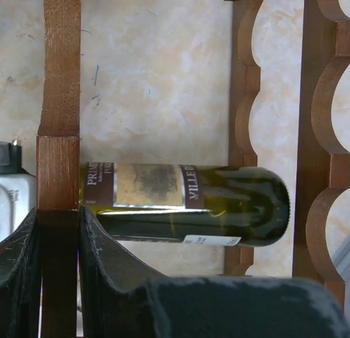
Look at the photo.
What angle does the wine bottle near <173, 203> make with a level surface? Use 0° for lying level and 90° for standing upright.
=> 3 deg
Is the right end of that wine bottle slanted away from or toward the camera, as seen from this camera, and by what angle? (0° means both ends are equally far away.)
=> away from the camera by 19 deg
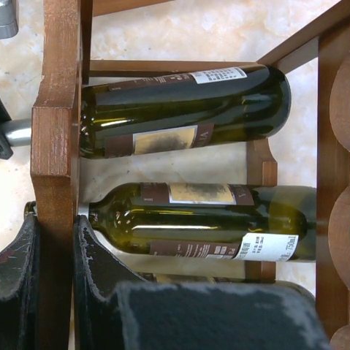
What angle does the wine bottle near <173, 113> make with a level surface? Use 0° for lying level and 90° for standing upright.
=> 2 deg
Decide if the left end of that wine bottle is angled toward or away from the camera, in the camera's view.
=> toward the camera
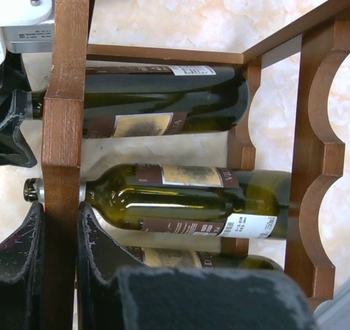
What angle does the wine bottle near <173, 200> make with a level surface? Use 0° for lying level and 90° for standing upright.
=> 11 deg
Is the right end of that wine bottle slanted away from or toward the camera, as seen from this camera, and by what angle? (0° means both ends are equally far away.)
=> away from the camera by 10 deg
